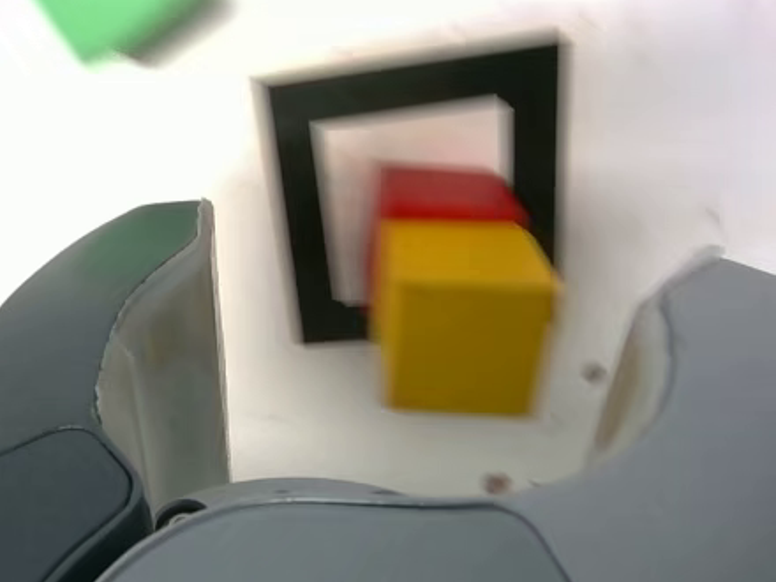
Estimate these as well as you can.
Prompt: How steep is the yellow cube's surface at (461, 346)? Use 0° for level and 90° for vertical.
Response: 2 degrees

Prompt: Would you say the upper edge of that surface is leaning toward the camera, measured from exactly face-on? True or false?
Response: true

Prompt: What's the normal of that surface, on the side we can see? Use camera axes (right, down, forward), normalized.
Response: [0.05, 0.47, -0.88]

